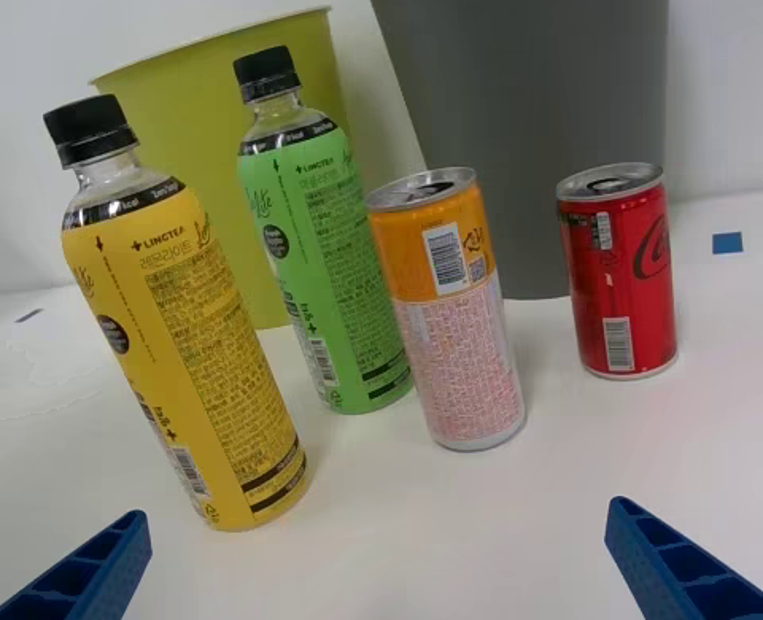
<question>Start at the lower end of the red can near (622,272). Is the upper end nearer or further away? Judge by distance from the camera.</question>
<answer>Nearer.</answer>
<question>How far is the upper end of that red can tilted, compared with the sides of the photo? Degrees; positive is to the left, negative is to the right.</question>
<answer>6</answer>
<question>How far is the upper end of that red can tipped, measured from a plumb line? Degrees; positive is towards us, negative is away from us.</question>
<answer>-2</answer>
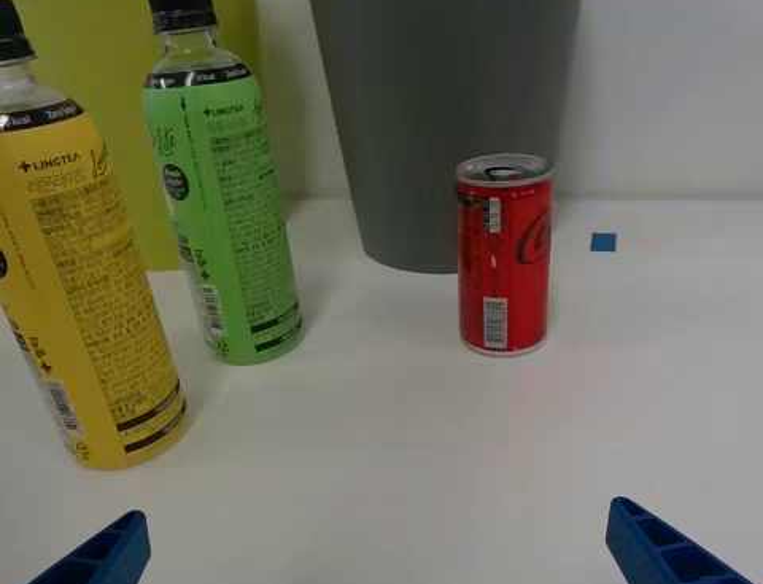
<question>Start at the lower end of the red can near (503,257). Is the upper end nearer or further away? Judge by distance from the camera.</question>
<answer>Nearer.</answer>
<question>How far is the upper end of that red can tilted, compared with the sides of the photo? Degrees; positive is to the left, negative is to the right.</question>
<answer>0</answer>
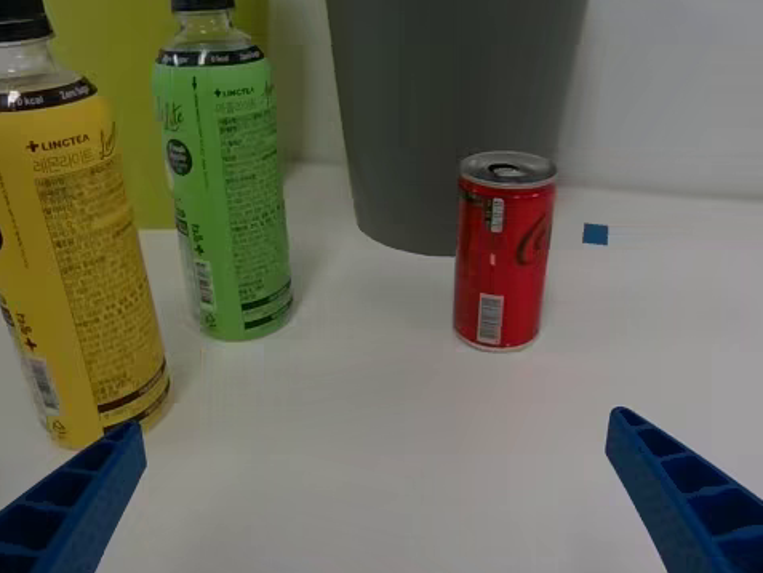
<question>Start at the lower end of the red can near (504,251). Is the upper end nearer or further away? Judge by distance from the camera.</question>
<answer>Nearer.</answer>
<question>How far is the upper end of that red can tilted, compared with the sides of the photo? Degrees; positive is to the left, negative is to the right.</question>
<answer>-6</answer>
